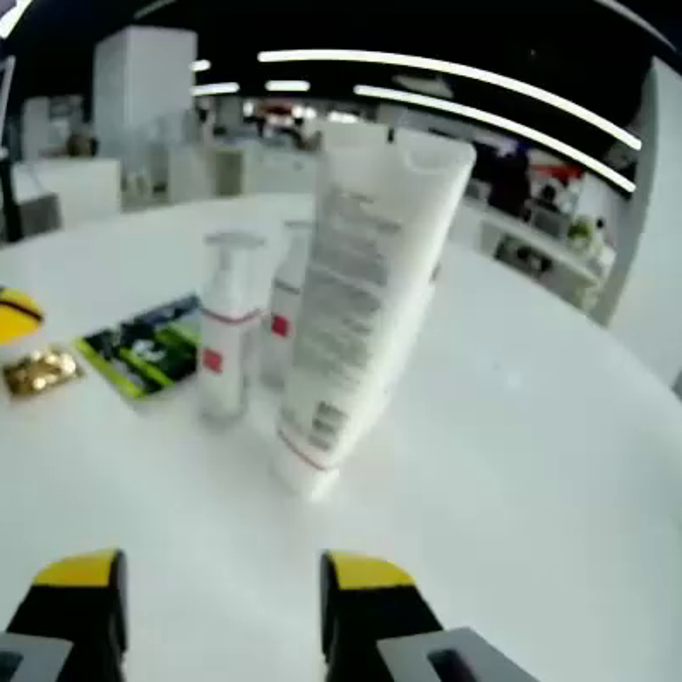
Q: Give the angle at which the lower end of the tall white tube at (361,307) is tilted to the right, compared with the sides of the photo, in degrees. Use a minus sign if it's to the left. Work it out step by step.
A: Ends: lower (294,491); upper (407,121)
Result: -17
